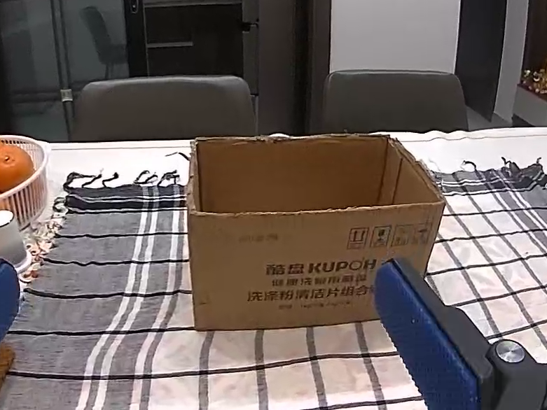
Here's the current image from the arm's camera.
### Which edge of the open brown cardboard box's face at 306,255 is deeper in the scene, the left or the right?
The right edge

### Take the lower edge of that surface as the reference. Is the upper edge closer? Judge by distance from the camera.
Yes

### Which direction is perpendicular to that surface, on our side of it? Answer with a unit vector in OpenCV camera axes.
[0.11, 0.56, -0.82]

